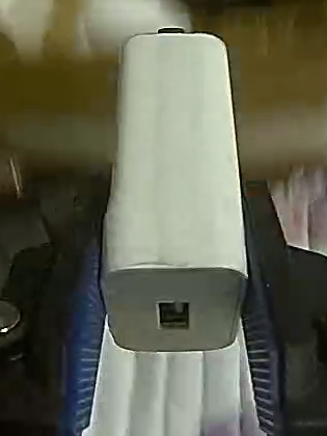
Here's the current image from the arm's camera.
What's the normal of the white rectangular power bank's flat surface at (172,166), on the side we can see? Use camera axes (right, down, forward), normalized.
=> (-0.04, -0.57, -0.82)
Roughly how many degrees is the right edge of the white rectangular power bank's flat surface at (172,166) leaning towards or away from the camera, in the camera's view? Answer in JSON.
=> {"direction": "towards", "degrees": 2}
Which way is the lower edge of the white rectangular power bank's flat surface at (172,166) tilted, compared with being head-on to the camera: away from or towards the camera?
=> Towards.
